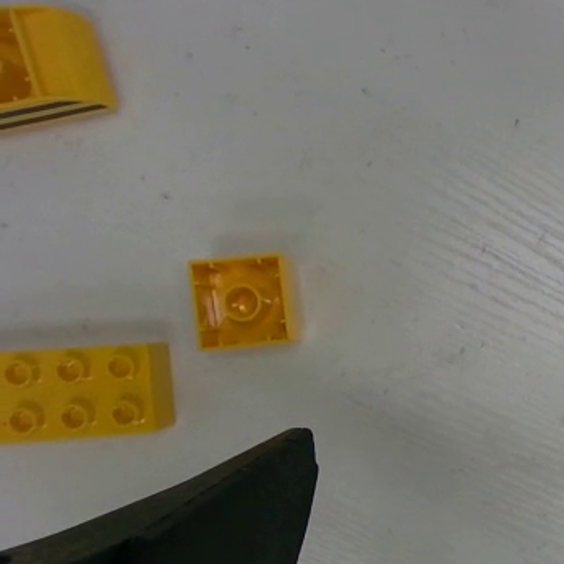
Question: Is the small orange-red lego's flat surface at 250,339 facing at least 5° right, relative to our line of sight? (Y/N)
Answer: N

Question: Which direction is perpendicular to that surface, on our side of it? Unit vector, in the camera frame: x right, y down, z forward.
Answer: [-0.25, -0.09, -0.96]

